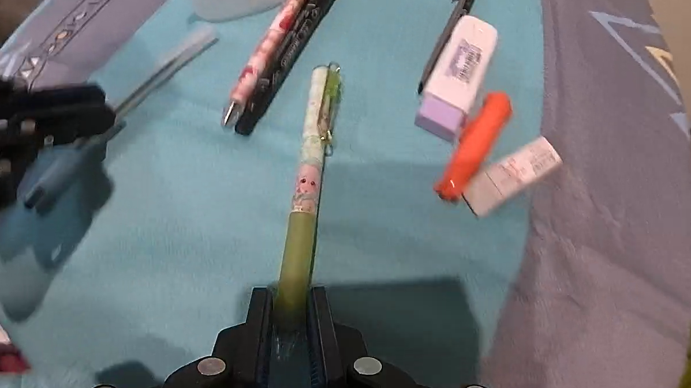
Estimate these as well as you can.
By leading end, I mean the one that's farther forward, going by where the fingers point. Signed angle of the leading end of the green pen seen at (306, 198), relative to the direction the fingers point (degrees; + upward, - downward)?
54

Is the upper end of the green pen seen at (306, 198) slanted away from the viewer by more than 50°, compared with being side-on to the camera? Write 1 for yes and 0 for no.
0

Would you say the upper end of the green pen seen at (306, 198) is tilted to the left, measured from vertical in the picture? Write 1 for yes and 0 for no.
0

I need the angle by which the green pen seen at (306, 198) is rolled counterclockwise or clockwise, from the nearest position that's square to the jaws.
11° clockwise

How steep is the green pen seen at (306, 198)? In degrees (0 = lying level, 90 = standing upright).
2°

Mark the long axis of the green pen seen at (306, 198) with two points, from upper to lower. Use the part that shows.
(327, 63) and (284, 333)

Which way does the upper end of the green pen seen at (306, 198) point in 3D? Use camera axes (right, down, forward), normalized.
[0.10, -0.91, 0.41]

